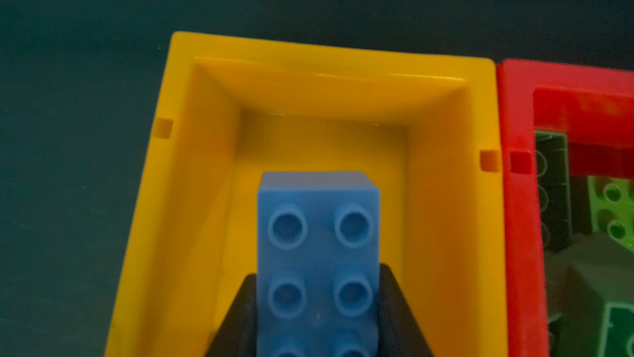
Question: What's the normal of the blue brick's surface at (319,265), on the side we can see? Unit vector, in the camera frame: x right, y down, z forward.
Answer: [0.05, 0.22, -0.98]

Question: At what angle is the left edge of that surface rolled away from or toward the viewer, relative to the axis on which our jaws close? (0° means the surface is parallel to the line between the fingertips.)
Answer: toward the viewer by 1°

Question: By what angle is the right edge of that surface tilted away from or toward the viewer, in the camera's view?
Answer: away from the viewer by 4°

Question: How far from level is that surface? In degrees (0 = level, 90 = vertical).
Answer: 13°

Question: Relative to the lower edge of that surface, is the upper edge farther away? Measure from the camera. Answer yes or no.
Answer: no

